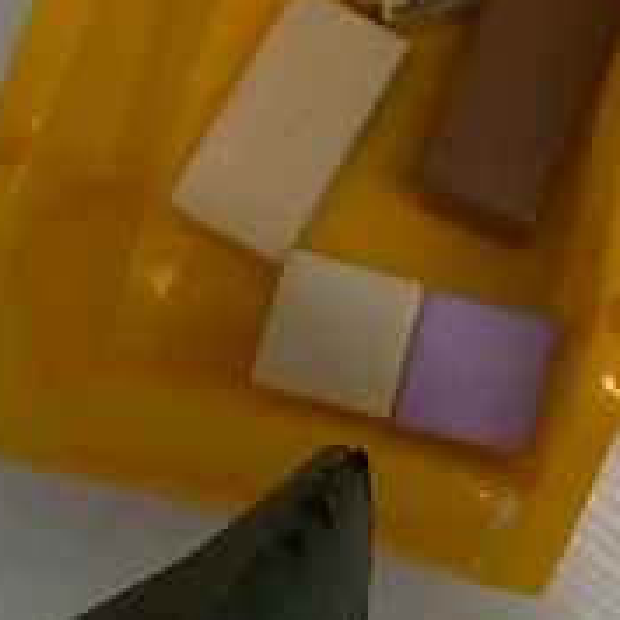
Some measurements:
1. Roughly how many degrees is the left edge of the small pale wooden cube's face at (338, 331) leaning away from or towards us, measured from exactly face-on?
away from us by 6 degrees
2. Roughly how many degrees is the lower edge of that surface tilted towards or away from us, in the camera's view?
towards us by 5 degrees
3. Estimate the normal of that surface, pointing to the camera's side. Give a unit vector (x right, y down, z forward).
(-0.12, -0.10, -0.99)
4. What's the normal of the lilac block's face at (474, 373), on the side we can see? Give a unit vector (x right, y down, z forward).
(-0.07, -0.05, -1.00)
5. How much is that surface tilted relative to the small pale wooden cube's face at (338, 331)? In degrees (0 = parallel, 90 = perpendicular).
4 degrees
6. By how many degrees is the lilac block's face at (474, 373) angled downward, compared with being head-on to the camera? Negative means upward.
0
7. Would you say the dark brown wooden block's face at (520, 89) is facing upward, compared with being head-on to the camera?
yep
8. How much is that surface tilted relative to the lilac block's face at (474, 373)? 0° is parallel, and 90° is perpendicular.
4 degrees
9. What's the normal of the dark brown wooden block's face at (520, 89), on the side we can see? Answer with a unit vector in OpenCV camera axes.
(-0.13, -0.09, -0.99)
